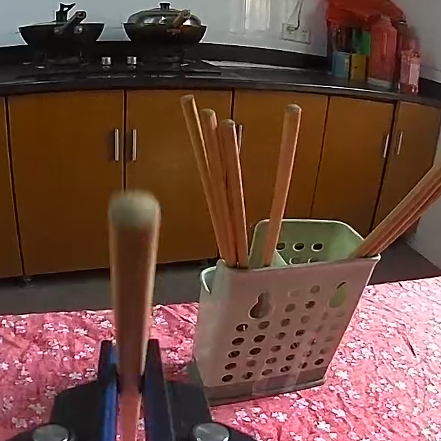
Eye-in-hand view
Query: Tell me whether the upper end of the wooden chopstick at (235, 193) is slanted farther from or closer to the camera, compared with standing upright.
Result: Closer to the camera.
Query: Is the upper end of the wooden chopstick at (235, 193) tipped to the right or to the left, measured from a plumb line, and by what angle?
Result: 12° to the left.
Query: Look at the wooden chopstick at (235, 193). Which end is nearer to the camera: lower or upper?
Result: The upper end.
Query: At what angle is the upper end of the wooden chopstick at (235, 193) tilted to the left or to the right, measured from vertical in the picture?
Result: 8° to the left.
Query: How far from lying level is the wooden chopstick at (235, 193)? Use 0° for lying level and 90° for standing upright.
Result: 61°.
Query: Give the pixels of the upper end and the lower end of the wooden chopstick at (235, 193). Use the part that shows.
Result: (223, 119) and (244, 268)
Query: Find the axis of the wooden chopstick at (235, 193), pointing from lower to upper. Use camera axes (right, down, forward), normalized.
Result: (-0.11, -0.63, -0.77)
